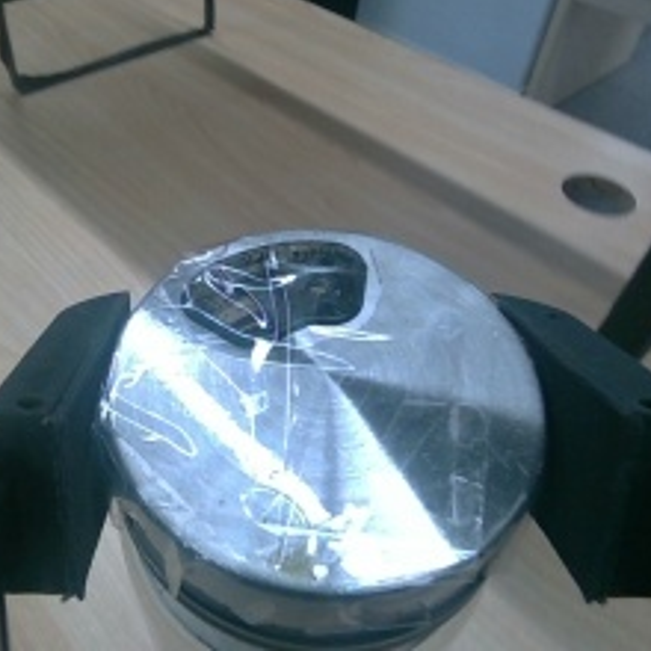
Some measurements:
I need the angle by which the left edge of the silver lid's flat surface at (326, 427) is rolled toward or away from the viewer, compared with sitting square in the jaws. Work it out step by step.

Normal (right, down, forward): [0.10, -0.64, -0.76]
Line between the fingertips: [0.99, 0.00, 0.12]
Result: 0 degrees.

